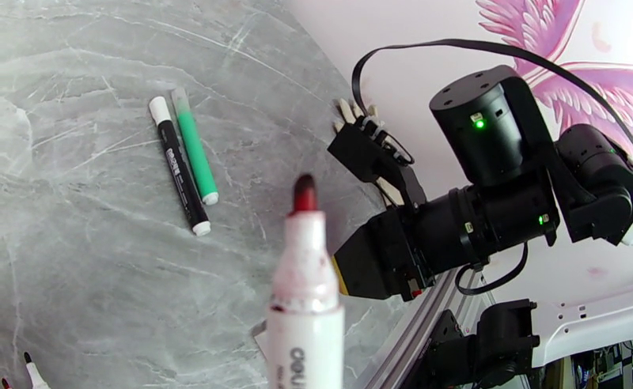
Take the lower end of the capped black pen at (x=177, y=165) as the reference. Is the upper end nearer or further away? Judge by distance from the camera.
Further away
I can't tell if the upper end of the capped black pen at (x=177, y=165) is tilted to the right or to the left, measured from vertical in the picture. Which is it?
To the left
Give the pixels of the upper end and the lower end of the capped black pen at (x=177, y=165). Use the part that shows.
(x=156, y=96) and (x=203, y=235)
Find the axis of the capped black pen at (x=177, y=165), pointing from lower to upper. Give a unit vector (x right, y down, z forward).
(-0.43, -0.88, 0.22)
